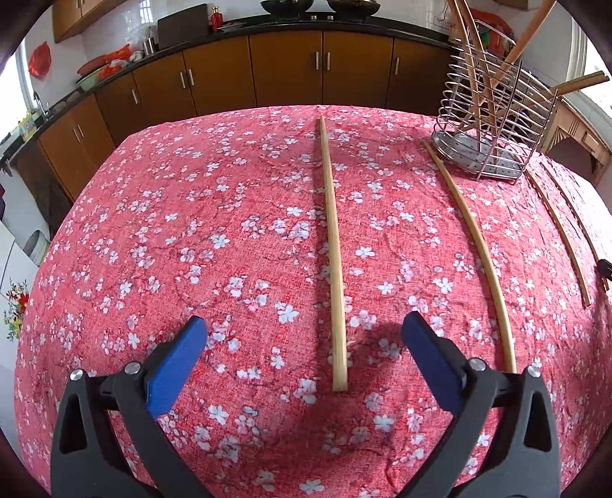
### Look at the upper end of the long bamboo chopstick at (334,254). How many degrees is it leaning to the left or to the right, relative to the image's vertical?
left by 4°

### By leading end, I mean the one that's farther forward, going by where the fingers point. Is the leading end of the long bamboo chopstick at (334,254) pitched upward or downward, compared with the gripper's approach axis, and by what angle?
up by 41°

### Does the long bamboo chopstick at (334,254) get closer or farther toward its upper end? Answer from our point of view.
farther

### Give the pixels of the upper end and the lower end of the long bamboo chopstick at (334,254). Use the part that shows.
(321,116) and (340,391)

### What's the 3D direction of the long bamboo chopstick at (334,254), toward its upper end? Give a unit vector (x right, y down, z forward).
x=0.01, y=-0.83, z=0.56

